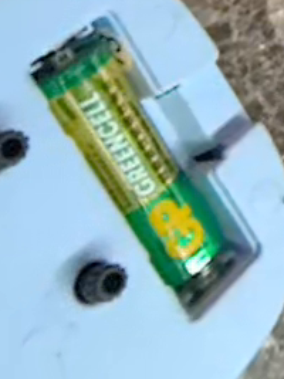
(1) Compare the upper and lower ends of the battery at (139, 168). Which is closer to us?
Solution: The upper end
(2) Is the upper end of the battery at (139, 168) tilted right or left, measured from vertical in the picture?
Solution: Left
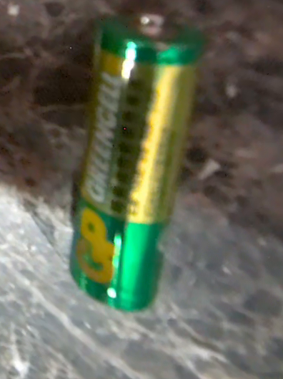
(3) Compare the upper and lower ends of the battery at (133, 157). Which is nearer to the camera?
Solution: The upper end
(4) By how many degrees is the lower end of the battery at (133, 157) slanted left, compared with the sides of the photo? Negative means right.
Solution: 10
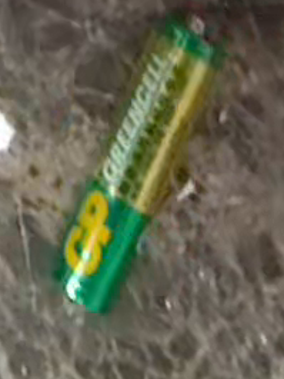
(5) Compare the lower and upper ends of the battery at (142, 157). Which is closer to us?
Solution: The upper end
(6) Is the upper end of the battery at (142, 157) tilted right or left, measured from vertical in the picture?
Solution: Right
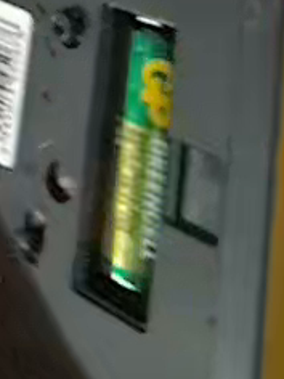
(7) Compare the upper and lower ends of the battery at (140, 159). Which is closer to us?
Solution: The upper end
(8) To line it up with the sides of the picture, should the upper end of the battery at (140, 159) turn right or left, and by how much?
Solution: Turn it 5 deg left
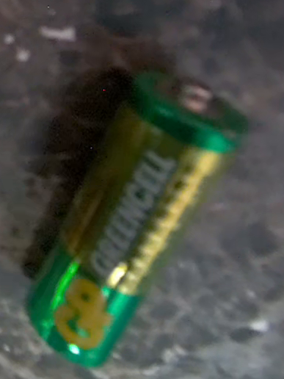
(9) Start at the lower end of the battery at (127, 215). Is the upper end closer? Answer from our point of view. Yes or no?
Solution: Yes
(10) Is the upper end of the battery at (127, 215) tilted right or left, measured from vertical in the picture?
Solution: Right
